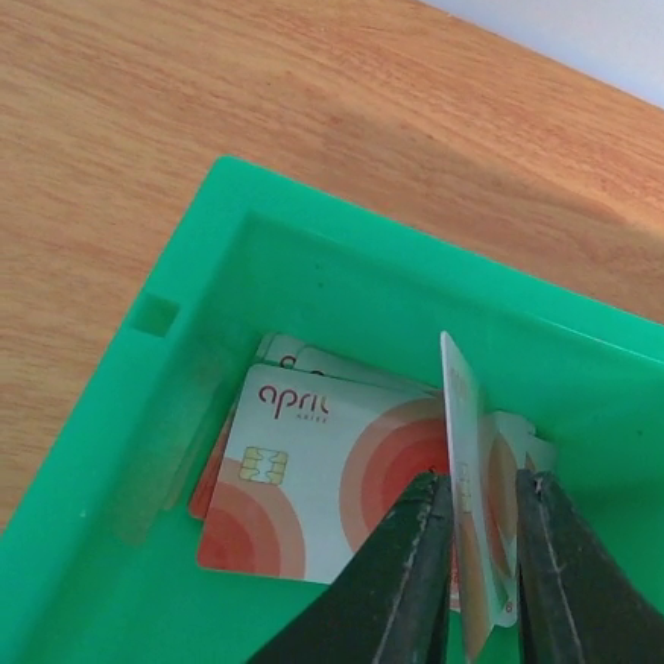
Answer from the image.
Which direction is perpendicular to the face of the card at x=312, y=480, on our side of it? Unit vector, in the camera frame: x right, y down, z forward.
[0.10, -0.28, -0.96]

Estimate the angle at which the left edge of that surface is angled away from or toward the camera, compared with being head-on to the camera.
Toward by 4°

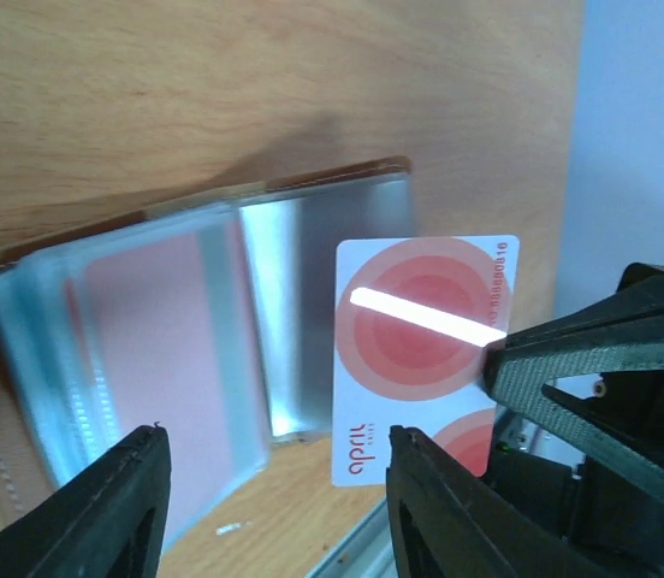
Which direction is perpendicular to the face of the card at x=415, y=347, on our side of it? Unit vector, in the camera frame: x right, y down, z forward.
[0.25, 0.30, -0.92]

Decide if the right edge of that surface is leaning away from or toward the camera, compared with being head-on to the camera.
Away

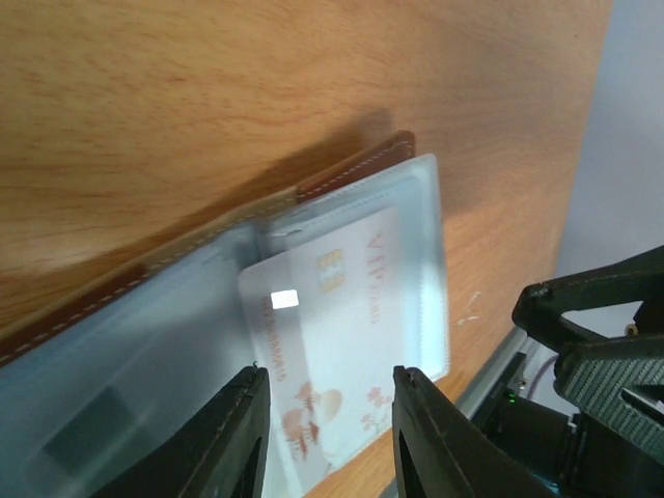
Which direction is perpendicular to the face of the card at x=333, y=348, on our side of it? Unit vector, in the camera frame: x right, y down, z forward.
[0.63, 0.27, -0.73]

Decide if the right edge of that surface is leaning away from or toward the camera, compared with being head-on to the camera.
Away

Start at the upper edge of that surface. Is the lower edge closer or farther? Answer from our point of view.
Farther

